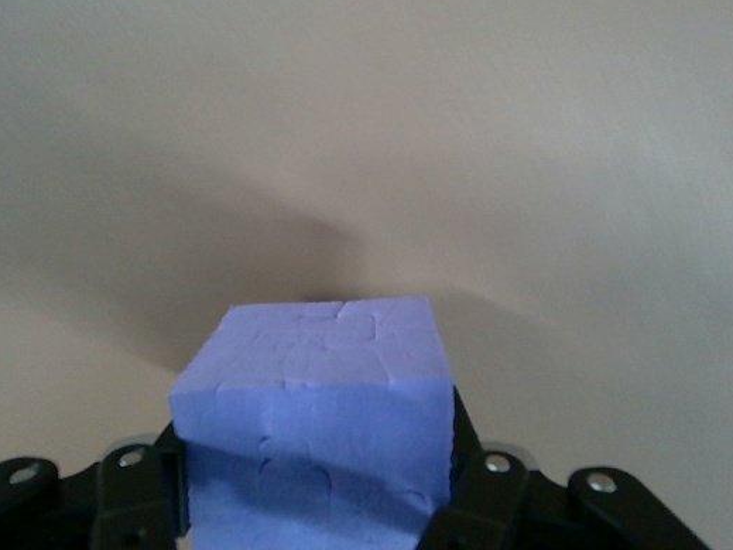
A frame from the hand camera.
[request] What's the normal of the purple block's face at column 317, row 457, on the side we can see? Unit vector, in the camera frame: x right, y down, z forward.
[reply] x=0.02, y=0.24, z=-0.97
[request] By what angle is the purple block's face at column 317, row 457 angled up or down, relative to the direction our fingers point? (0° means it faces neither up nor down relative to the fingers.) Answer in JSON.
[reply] {"direction": "down", "degrees": 3}
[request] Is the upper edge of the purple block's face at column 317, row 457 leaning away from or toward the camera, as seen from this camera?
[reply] toward
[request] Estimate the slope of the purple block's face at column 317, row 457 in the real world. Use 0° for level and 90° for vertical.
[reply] 7°
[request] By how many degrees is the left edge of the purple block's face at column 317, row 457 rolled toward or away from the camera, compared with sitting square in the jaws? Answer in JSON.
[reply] {"direction": "toward", "degrees": 1}
